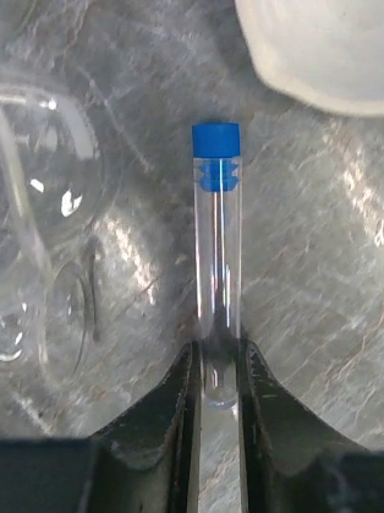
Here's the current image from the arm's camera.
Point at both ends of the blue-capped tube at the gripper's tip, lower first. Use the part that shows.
<220, 407> and <217, 122>
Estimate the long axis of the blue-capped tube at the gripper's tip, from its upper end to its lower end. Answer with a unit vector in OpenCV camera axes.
x=0.03, y=0.96, z=0.28
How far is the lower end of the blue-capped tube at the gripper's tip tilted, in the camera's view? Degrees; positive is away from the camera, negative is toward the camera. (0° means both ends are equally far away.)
19
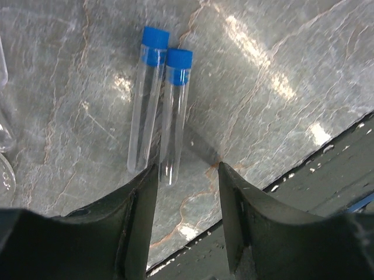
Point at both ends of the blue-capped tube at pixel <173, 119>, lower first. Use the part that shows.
<166, 185> and <181, 49>
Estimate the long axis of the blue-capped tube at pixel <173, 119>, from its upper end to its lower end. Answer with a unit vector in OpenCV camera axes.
x=-0.12, y=0.88, z=0.47
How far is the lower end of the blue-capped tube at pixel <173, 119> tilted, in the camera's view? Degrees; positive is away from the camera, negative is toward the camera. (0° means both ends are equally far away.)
25
